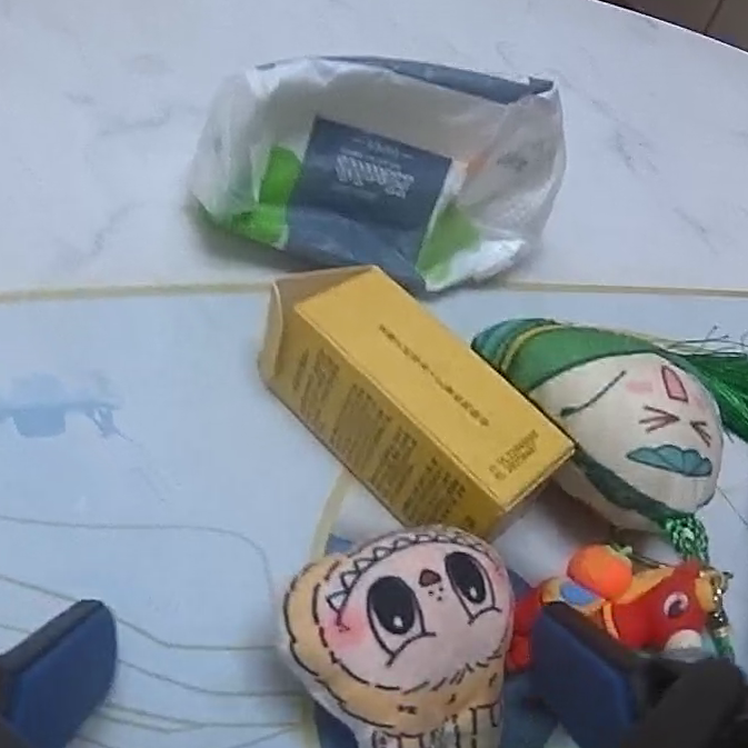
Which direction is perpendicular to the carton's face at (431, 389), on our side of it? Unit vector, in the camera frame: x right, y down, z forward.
x=0.27, y=-0.63, z=-0.73
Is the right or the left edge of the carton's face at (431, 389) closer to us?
left
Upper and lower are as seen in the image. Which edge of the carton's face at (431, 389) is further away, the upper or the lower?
upper
